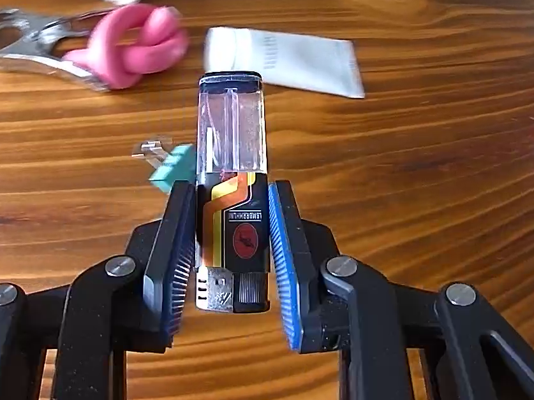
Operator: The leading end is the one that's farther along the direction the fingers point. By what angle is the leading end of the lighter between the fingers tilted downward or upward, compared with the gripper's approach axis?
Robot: Up by 48 degrees.
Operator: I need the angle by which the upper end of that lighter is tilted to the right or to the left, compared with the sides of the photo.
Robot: Left by 2 degrees.
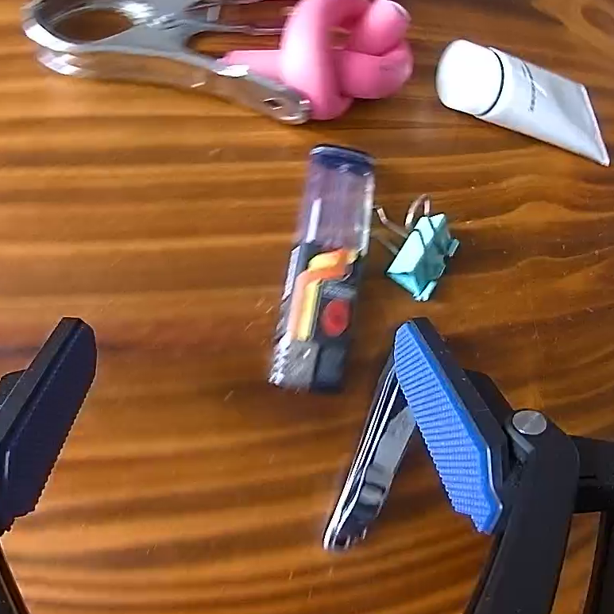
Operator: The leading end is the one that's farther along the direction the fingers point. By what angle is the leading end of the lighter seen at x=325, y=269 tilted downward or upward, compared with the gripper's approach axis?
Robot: Up by 50 degrees.
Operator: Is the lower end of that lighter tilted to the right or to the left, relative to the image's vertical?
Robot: Left.
